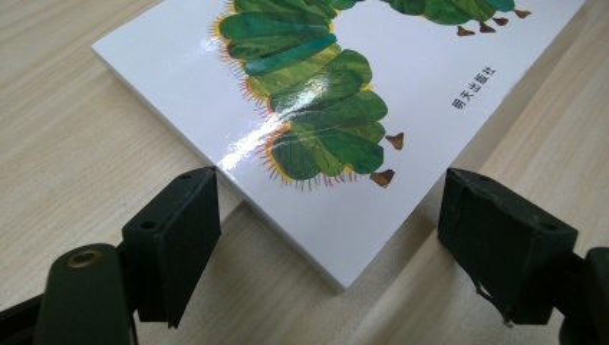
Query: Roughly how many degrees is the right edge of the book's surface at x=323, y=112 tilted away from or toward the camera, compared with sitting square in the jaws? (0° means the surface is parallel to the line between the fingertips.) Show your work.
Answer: Normal (right, down, forward): (0.01, -0.44, -0.90)
Line between the fingertips: (1.00, 0.00, 0.00)
Result: Away by 1°
